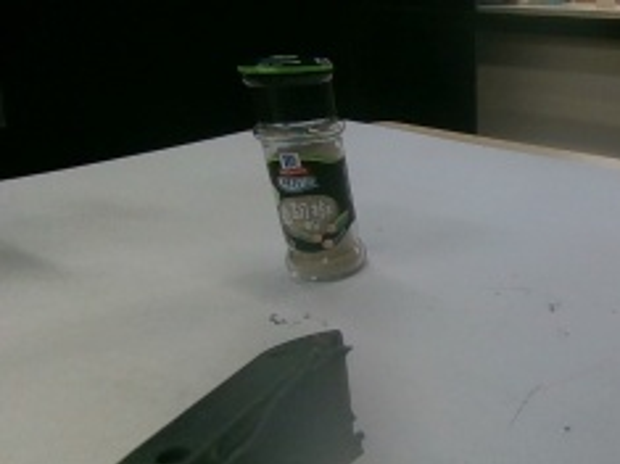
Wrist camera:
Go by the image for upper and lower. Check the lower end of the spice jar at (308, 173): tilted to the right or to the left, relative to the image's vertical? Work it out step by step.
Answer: Ends: lower (330, 279); upper (284, 56)
Result: right
